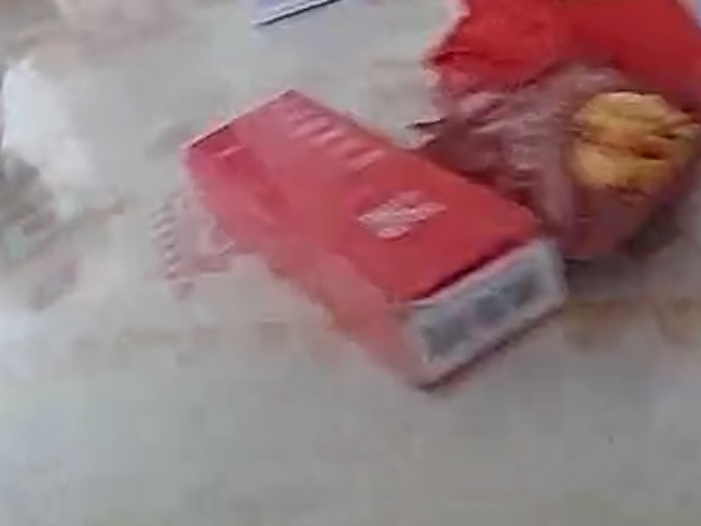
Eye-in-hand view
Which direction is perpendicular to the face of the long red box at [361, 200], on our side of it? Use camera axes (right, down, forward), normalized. x=-0.35, y=-0.78, z=-0.52
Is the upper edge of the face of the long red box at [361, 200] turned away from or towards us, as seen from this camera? Away.
